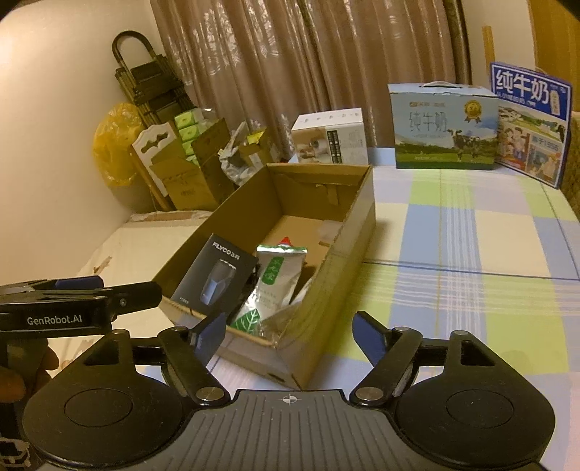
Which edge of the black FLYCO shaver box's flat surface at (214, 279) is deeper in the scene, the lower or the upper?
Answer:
The upper edge
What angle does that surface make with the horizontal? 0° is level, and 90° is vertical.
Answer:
38°
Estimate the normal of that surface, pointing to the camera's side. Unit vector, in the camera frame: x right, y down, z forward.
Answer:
(0.31, -0.46, -0.84)
